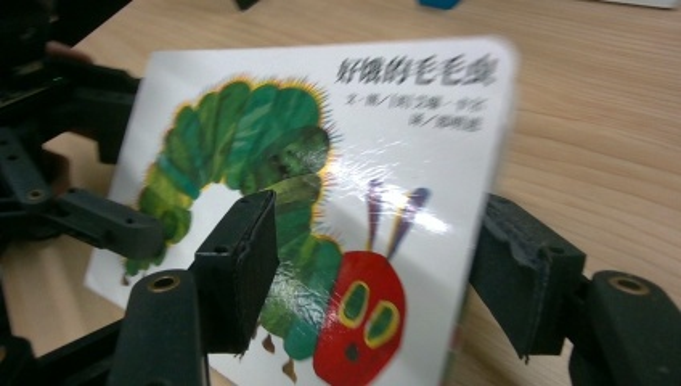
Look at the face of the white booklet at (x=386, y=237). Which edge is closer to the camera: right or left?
right

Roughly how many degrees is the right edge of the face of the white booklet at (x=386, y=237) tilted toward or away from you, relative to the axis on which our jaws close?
toward by 28°

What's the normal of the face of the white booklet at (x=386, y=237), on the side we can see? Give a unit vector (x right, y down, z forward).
[-0.45, -0.24, -0.86]

